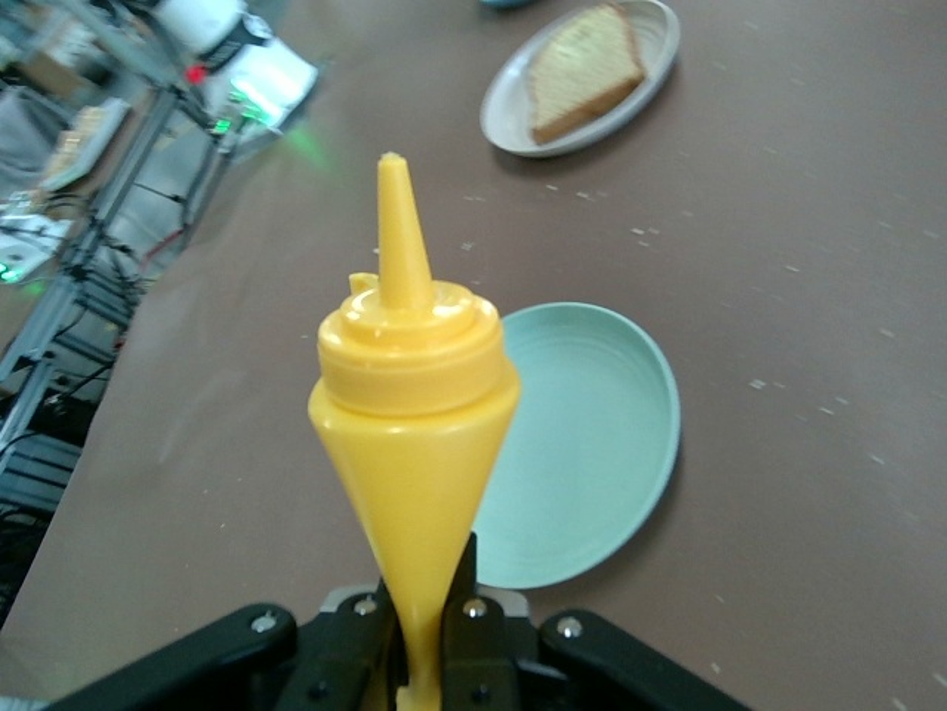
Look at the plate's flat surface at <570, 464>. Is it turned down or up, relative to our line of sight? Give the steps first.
Normal (right, down, forward): [-0.54, -0.48, -0.69]
Result: Up.
